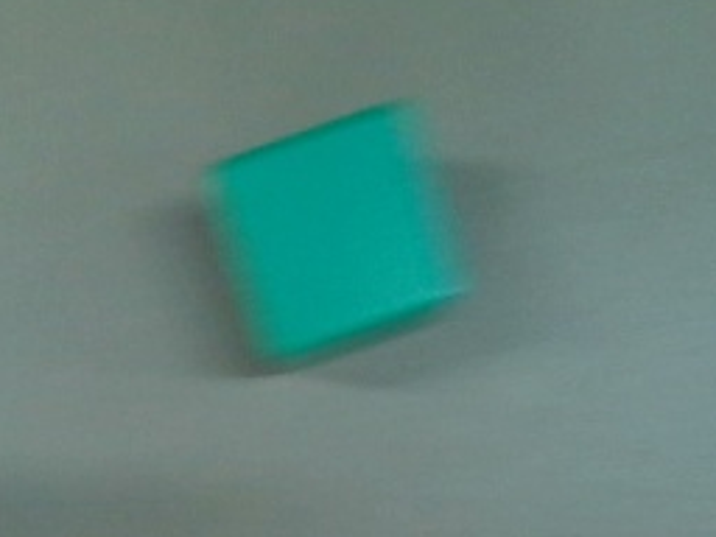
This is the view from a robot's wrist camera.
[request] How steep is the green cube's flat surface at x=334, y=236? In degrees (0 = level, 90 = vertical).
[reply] 2 degrees
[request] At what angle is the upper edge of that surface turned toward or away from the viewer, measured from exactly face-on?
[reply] 12 degrees away
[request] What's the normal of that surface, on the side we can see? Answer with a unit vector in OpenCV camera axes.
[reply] (0.01, -0.18, -0.98)
